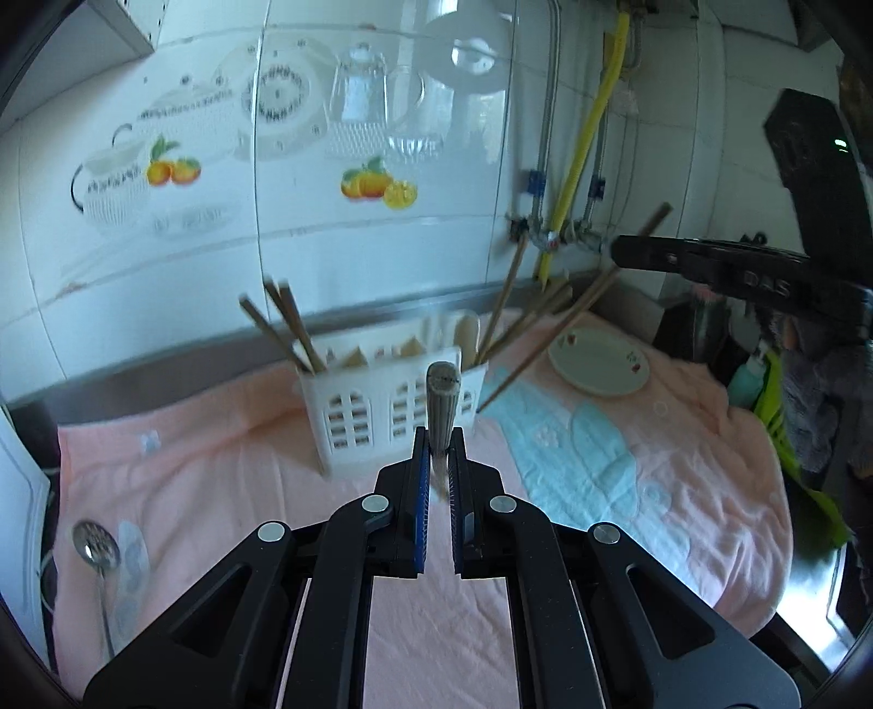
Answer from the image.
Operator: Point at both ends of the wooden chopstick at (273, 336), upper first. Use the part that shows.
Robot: (239, 296) and (309, 374)
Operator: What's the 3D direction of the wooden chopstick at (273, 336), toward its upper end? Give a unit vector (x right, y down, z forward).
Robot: [-0.16, -0.51, -0.84]
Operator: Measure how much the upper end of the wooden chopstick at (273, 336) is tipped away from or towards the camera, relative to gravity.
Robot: towards by 16°
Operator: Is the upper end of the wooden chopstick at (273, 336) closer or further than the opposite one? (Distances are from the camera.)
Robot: closer
